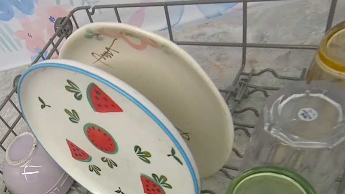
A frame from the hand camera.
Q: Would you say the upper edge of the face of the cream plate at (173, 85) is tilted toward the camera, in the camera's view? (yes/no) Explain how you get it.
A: Normal (right, down, forward): (-0.53, 0.60, -0.60)
Result: Yes
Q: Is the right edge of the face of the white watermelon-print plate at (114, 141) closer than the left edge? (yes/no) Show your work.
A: Normal (right, down, forward): (-0.44, 0.63, -0.65)
Result: Yes
